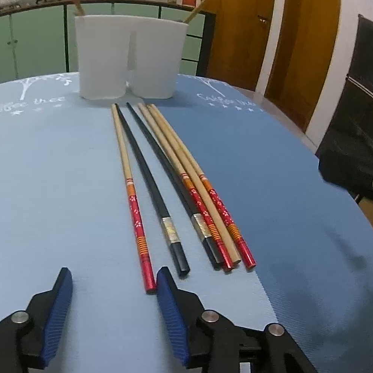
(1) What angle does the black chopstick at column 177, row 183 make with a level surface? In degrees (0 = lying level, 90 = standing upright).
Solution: 1°
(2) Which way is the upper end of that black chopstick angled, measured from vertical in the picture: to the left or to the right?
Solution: left
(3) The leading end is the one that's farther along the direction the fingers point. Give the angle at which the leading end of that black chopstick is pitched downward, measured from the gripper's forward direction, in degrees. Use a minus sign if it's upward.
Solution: -34
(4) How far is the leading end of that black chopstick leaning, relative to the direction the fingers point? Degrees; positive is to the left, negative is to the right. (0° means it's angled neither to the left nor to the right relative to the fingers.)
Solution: 13
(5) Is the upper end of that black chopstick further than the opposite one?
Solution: yes
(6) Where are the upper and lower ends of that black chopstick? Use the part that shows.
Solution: column 126, row 103 and column 220, row 268
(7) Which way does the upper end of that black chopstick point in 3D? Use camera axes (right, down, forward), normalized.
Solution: [-0.40, -0.67, 0.63]
